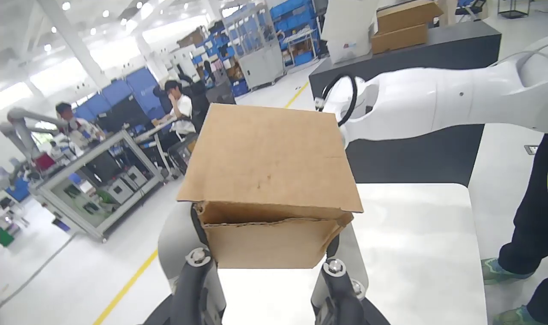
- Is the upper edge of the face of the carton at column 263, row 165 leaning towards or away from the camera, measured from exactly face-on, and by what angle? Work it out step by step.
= Normal (right, down, forward): (0.08, -0.73, -0.68)
Result: away from the camera by 46 degrees
